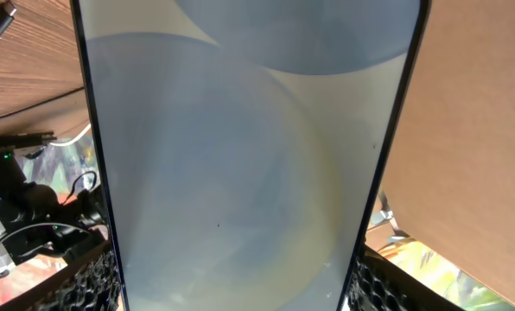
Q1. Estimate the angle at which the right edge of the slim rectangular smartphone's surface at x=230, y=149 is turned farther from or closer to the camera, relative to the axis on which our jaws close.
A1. 2 degrees closer

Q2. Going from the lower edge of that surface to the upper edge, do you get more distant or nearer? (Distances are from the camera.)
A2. Nearer

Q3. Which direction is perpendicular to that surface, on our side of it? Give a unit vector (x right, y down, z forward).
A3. [0.03, 0.36, -0.93]

